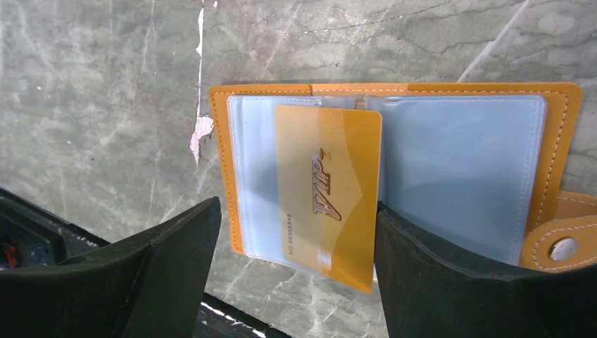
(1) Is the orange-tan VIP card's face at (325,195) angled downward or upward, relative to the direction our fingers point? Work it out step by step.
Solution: Normal (right, down, forward): (-0.53, 0.29, -0.80)
Fingers: (0.02, -0.77, 0.64)
Result: Up
